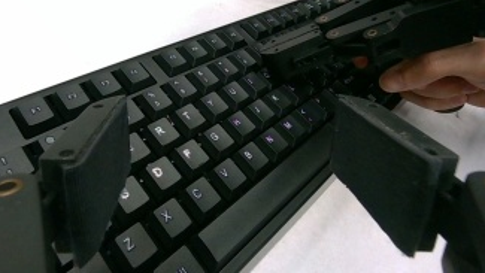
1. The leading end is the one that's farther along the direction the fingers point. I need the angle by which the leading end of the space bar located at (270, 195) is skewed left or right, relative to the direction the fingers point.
right by 46°
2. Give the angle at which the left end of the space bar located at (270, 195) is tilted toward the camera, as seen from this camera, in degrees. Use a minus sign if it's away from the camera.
39
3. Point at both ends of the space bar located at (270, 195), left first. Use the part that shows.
(201, 260) and (336, 131)
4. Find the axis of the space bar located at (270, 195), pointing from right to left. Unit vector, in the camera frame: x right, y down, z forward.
[-0.64, 0.45, -0.62]
